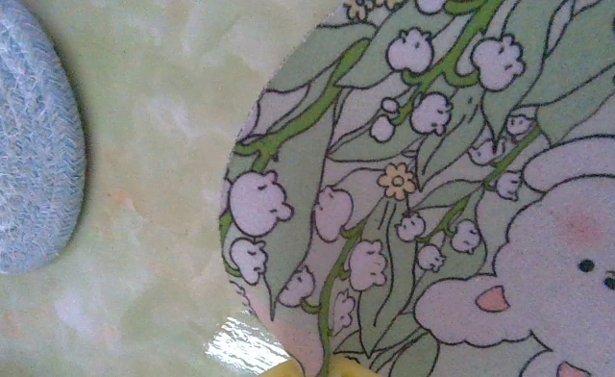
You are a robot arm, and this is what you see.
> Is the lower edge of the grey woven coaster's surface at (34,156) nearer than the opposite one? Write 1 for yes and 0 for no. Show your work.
Normal (right, down, forward): [-0.37, 0.13, -0.92]
Result: 0
